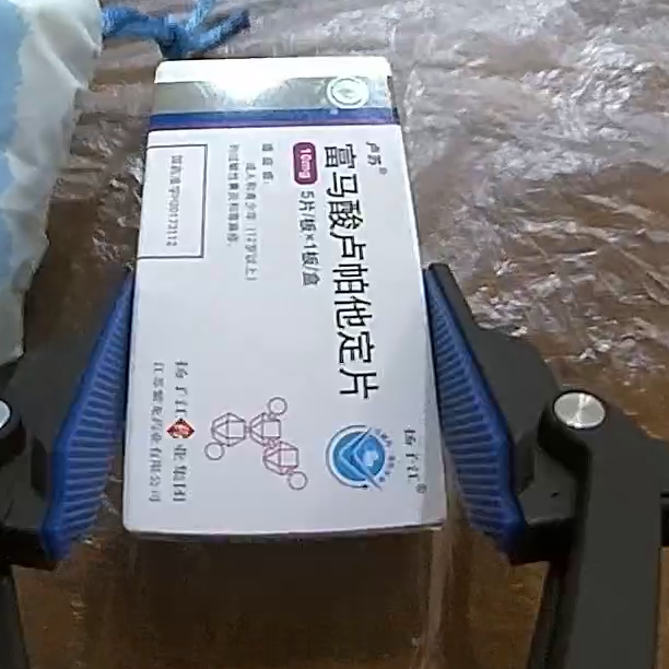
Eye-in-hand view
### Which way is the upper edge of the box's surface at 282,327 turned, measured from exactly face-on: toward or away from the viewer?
Away from the viewer

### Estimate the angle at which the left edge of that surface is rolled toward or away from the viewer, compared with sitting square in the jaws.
1 degree away from the viewer

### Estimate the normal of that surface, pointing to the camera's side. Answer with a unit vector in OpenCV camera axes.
x=0.06, y=-0.28, z=-0.96

